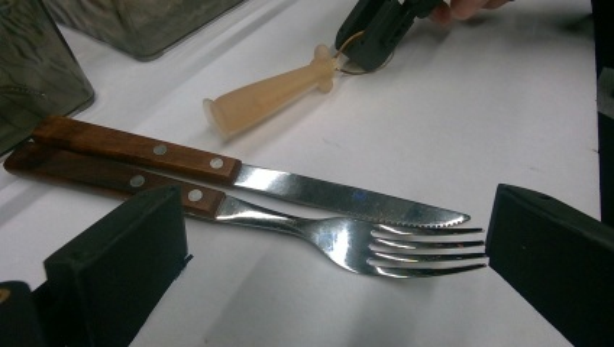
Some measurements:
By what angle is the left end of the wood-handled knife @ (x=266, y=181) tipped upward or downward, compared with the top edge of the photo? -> up by 13°
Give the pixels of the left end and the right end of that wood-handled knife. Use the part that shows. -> (x=34, y=127) and (x=466, y=227)
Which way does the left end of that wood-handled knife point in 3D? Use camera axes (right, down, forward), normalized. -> (-0.97, -0.23, 0.00)
